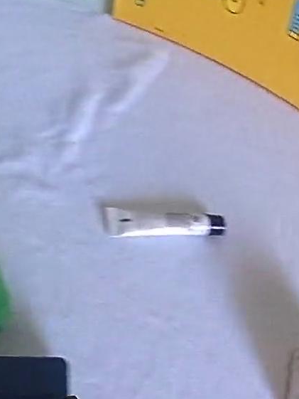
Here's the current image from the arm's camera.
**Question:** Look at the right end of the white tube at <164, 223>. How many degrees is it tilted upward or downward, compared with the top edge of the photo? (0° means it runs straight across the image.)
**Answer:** down by 2°

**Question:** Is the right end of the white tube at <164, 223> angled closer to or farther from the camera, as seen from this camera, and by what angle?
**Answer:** farther by 10°

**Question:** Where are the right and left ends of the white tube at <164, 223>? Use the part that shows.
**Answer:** <226, 226> and <101, 221>

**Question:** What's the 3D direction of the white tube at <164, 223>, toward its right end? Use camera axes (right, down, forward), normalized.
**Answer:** (0.99, 0.01, 0.14)

